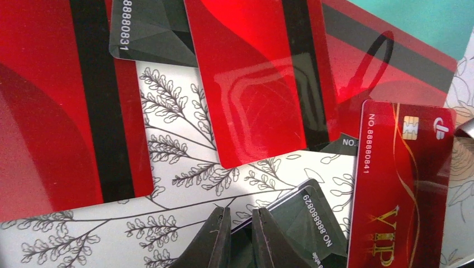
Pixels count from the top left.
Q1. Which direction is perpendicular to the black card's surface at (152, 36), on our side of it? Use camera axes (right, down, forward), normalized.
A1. [0.21, 0.06, -0.98]

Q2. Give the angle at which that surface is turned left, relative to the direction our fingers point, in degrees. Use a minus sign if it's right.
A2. -15

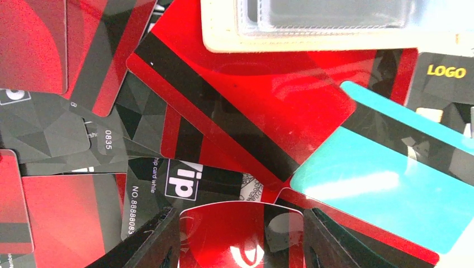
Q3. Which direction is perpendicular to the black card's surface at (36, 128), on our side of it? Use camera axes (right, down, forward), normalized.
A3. [-0.03, 0.19, -0.98]

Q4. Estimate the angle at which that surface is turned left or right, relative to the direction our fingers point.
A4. 1° left.

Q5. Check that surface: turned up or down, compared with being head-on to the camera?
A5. Down.

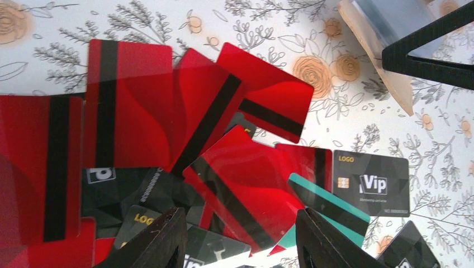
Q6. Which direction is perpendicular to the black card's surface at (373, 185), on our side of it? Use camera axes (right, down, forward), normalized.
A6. [0.29, -0.12, -0.95]

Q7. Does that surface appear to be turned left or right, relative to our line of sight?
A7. Right.

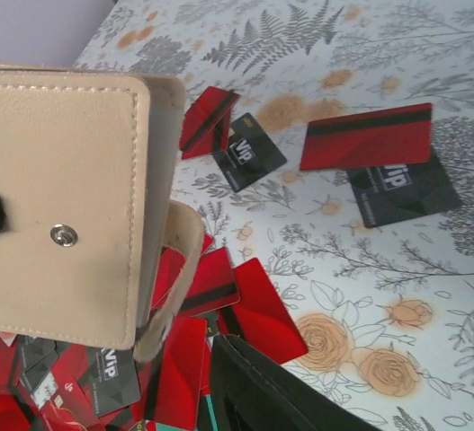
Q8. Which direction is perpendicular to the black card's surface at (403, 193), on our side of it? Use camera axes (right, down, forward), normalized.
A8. [-0.38, -0.46, -0.80]

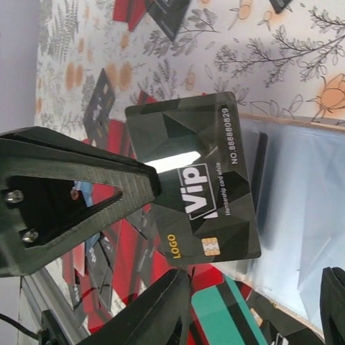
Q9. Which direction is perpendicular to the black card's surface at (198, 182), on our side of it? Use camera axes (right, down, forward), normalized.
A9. [-0.31, 0.31, -0.90]

